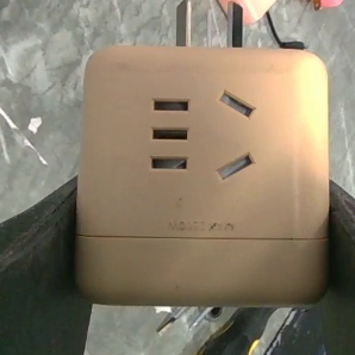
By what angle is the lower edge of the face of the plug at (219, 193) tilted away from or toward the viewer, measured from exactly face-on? 3° away
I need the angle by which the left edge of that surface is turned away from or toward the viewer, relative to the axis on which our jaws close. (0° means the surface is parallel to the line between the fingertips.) 1° toward
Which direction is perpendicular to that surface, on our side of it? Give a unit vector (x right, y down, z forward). [-0.09, 0.03, -1.00]
